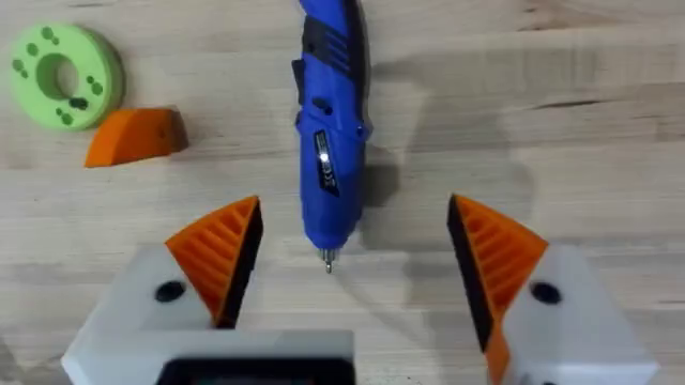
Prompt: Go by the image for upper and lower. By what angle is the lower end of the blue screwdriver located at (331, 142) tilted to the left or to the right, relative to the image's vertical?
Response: 1° right

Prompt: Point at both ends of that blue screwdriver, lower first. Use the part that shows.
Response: (333, 273) and (328, 0)

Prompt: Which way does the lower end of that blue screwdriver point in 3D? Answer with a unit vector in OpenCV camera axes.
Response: [0.01, 0.99, 0.14]

